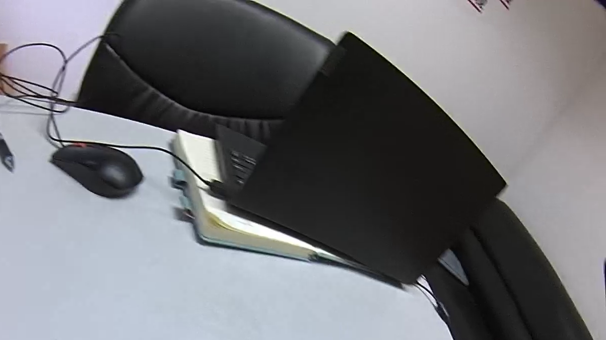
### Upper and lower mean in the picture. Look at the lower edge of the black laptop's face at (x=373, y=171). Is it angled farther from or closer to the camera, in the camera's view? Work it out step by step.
Normal (right, down, forward): x=0.27, y=0.48, z=-0.83
Result: farther

